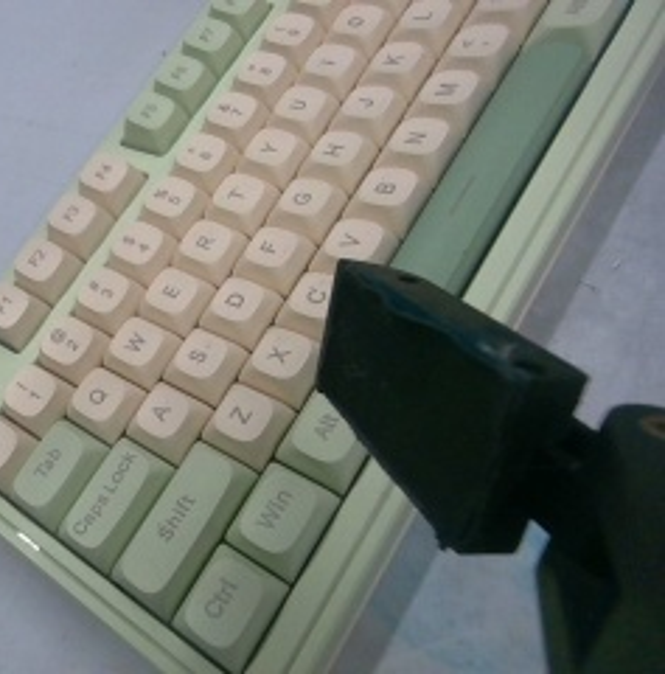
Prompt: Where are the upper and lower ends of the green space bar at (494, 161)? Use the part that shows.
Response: (581, 15) and (426, 281)

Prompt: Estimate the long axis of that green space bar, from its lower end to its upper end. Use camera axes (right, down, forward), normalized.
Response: (0.45, -0.80, 0.40)

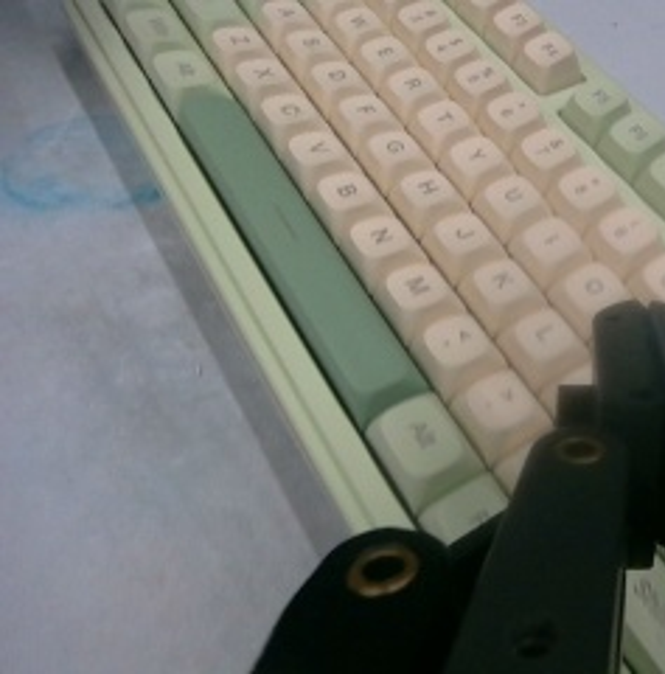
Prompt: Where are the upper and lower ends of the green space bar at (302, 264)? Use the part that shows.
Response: (194, 91) and (393, 410)

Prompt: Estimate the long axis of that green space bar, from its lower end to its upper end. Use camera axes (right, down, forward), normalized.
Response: (-0.41, -0.72, 0.56)

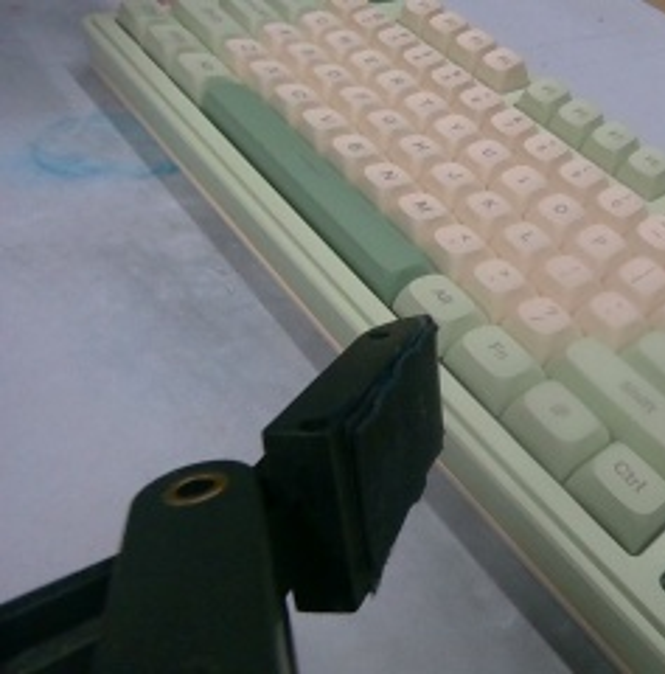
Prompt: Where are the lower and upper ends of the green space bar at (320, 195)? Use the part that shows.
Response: (412, 288) and (210, 86)

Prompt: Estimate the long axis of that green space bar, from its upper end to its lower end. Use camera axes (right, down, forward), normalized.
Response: (0.49, 0.61, -0.62)

